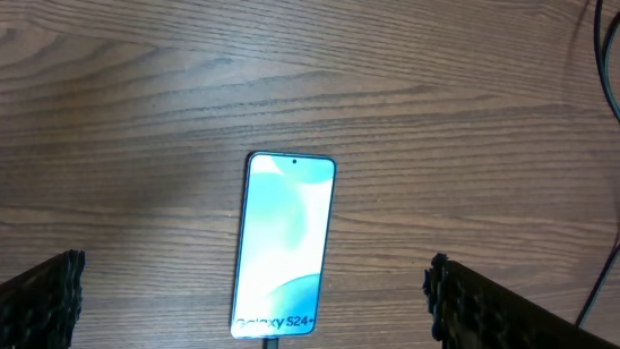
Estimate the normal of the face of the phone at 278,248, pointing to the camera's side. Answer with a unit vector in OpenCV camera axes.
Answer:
[0.35, 0.21, -0.91]
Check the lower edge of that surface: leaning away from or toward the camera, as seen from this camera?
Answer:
away from the camera
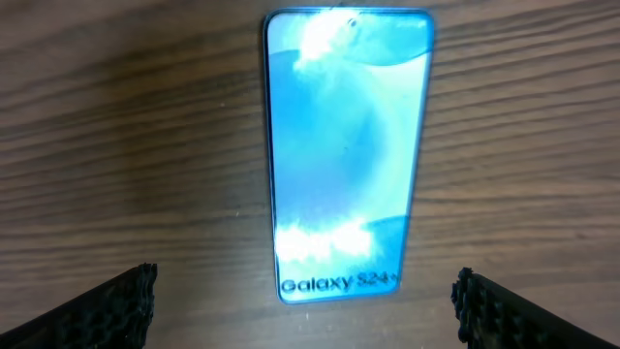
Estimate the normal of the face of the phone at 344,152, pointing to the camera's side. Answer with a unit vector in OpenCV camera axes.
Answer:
[0.12, 0.41, -0.90]
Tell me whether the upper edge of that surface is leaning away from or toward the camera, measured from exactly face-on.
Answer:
toward the camera
